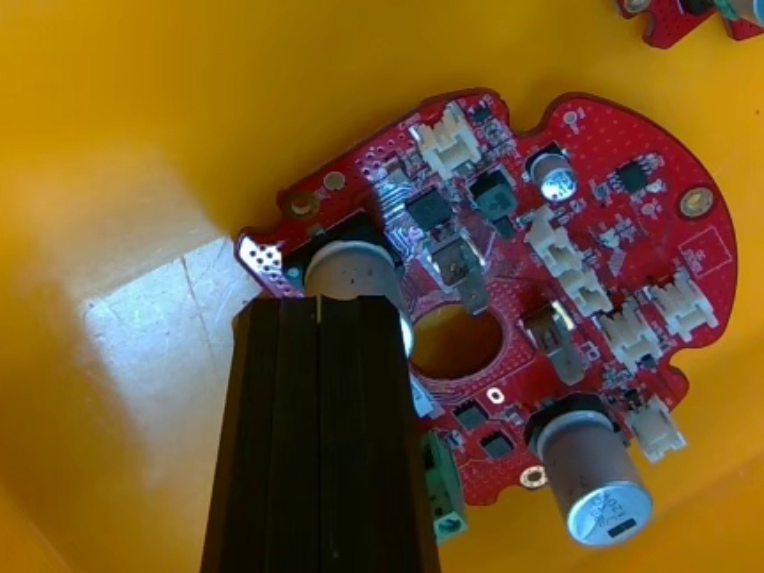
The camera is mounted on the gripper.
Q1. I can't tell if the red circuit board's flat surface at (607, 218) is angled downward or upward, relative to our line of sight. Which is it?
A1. downward

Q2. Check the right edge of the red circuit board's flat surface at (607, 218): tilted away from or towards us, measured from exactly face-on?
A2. away from us

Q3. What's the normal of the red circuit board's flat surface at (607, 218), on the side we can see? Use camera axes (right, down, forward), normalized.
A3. x=0.21, y=0.59, z=-0.78

